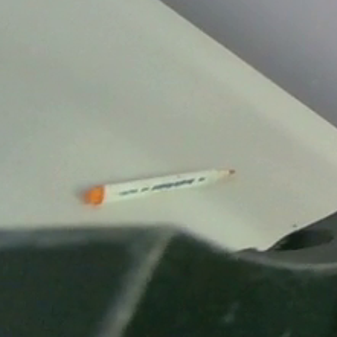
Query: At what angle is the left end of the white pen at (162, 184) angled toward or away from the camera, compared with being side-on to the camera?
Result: toward the camera by 37°
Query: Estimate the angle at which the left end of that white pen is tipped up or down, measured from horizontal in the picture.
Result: down by 9°
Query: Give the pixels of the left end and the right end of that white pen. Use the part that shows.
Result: (82, 197) and (234, 172)
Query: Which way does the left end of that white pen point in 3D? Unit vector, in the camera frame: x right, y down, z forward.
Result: (-0.79, 0.08, -0.61)
